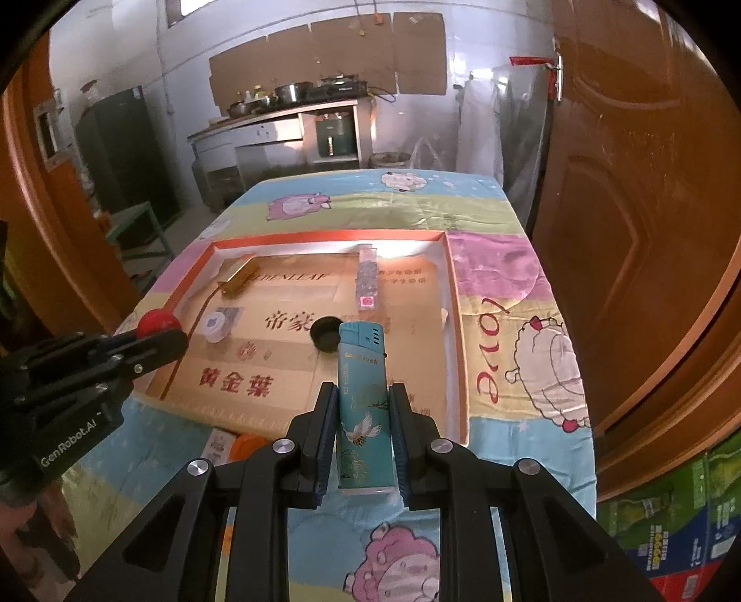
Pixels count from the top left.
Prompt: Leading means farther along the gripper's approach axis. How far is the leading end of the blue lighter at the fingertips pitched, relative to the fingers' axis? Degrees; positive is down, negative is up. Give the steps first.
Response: Ends: upper [360, 321]; lower [367, 493]
Axis, lower to upper (right, down, forward): (-0.05, -0.76, 0.65)
Fingers: (-0.02, -0.20, 0.98)
Result: -38

